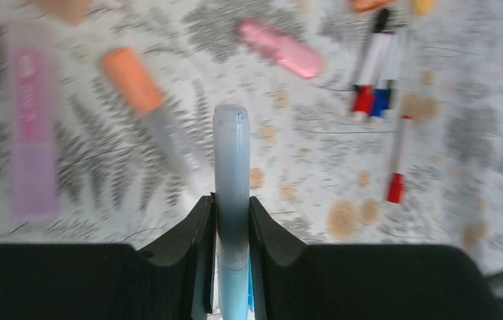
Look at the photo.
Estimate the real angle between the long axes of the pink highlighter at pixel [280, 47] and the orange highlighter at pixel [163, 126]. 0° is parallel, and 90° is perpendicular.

36 degrees

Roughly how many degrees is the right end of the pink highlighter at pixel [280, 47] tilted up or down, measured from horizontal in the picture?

down by 31 degrees

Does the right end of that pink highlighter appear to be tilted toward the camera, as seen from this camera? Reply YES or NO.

NO

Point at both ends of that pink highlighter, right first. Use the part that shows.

[321, 71] and [239, 23]

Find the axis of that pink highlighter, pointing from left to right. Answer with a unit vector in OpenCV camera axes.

[0.84, 0.33, 0.42]

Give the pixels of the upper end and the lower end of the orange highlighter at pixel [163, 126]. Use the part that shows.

[112, 50] and [208, 192]

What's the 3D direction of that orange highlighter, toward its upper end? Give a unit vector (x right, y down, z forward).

[-0.47, -0.81, -0.35]

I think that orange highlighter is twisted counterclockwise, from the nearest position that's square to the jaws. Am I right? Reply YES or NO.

YES

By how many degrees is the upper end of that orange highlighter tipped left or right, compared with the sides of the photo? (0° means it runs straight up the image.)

left by 34 degrees

